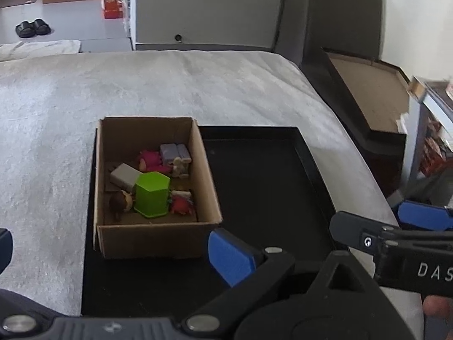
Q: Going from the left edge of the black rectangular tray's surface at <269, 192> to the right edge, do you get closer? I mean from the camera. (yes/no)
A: no
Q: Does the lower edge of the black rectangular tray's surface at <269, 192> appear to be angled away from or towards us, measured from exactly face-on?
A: towards
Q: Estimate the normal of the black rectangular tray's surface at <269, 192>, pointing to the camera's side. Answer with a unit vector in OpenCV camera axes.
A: [0.22, -0.66, -0.72]
